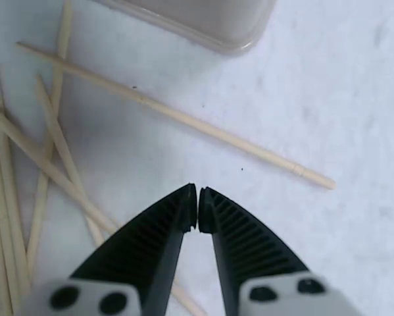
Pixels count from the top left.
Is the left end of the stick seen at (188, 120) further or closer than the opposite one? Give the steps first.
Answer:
Ends: left (16, 43); right (335, 186)
Axis, right to left (right, down, forward): x=-0.91, y=-0.41, z=0.08
Result: Further.
